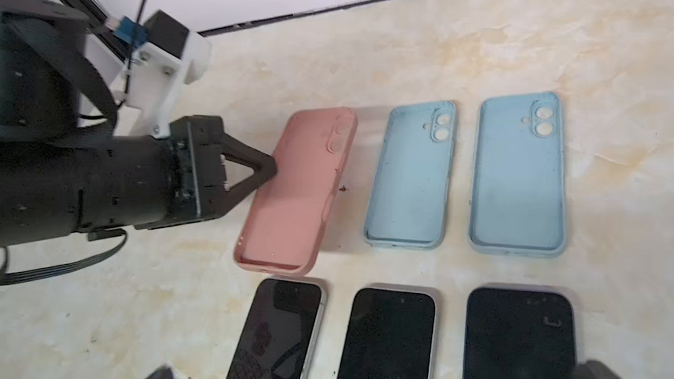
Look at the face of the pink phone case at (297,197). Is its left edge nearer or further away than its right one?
Further away
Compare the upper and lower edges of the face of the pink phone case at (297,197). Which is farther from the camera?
Upper
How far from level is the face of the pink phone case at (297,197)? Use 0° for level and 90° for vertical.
3°
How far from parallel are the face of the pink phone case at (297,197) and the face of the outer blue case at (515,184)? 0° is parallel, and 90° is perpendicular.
3°
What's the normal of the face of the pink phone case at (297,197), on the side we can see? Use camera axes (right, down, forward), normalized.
(-0.41, -0.48, -0.78)
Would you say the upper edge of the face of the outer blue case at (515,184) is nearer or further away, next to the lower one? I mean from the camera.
Further away
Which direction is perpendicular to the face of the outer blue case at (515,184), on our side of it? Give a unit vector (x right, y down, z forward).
(-0.42, -0.51, -0.75)
